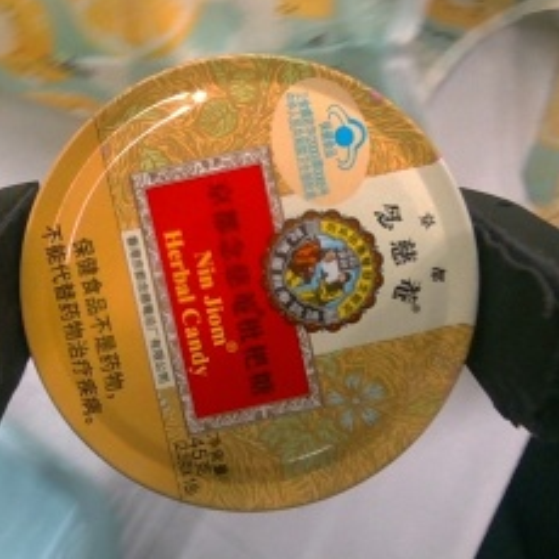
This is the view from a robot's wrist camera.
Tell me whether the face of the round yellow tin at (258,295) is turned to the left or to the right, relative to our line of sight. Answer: To the right.
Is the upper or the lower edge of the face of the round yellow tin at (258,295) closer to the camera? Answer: The upper edge.
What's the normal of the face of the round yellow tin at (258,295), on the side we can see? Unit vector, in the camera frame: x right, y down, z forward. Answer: [0.19, 0.12, -0.98]
